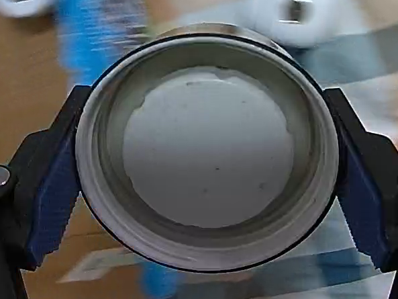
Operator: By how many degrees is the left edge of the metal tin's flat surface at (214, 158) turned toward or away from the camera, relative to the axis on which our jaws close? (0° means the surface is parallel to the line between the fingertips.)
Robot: 4° away
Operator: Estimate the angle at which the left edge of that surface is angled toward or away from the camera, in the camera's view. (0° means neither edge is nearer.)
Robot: 2° away
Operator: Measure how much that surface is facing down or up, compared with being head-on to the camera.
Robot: 17° down
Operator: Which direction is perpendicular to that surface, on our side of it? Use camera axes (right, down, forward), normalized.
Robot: [-0.08, 0.28, -0.96]
